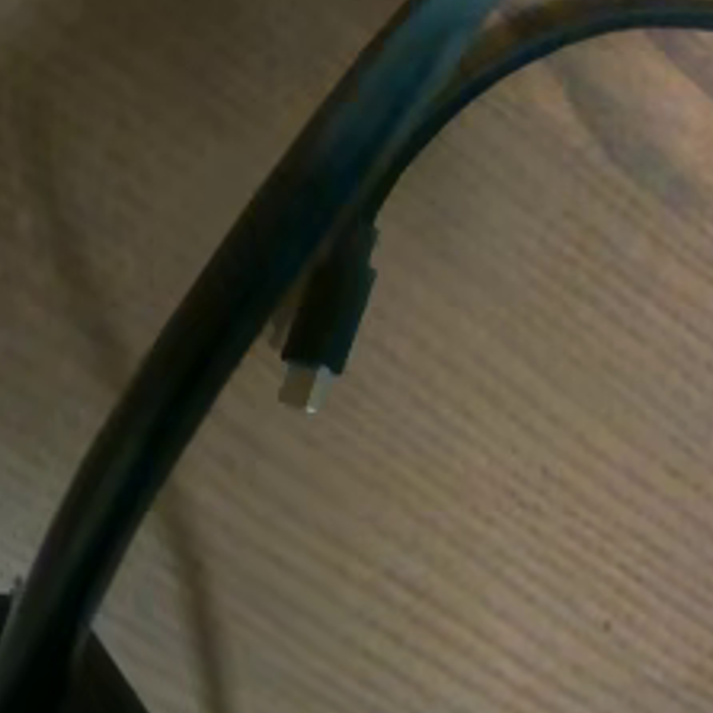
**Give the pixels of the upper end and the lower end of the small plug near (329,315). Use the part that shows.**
(363,222) and (295,407)

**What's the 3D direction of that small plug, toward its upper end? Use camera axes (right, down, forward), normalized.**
(0.34, -0.94, 0.00)

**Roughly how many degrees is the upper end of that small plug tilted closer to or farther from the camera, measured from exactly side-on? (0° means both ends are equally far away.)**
2 deg farther from the camera.

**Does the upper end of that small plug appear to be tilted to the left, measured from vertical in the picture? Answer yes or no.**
No.

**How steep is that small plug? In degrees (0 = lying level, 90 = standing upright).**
1 deg.

